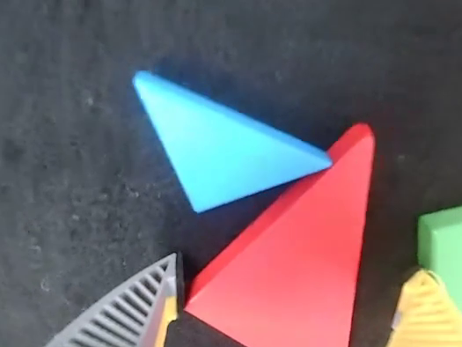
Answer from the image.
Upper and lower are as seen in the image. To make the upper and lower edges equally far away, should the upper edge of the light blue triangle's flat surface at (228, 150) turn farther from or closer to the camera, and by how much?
Turn it 24° farther from the camera.
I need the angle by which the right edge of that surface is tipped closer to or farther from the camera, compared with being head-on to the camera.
2° farther.
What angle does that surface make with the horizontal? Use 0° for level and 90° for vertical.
3°.
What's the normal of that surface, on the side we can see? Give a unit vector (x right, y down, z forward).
x=0.04, y=0.45, z=-0.89
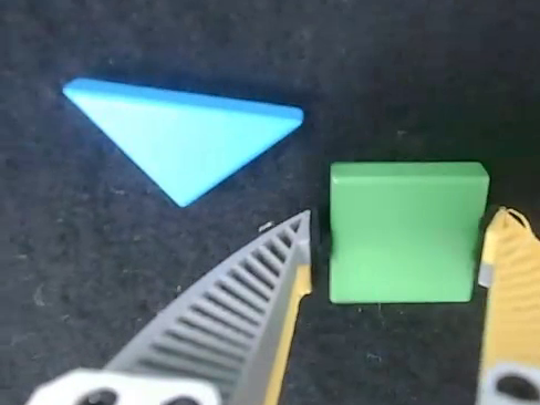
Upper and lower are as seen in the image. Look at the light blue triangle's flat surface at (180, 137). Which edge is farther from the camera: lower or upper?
Lower.
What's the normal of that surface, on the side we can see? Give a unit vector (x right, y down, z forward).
x=-0.10, y=0.50, z=-0.86
